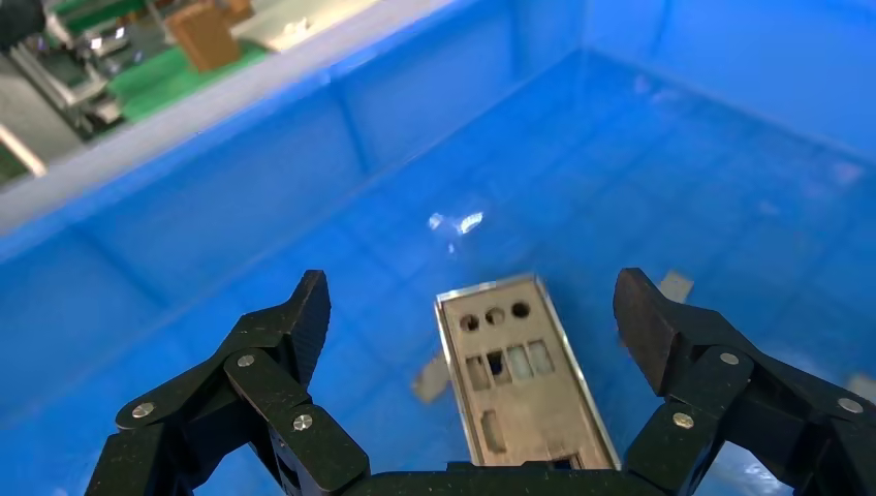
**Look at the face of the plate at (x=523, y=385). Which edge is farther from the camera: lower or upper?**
upper

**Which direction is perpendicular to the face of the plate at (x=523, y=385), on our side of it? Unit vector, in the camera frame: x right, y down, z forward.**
x=-0.13, y=-0.53, z=-0.84

